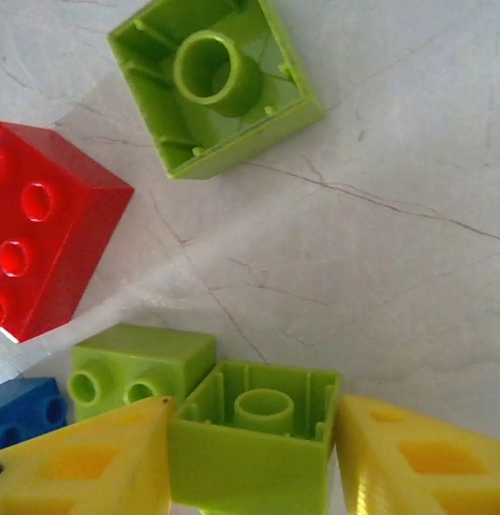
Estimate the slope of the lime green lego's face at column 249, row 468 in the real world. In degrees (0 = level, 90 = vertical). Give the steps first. Normal (right, down, forward): (-0.28, 0.04, -0.96)
Up: (-0.31, 0.16, -0.94)
Result: 7 degrees
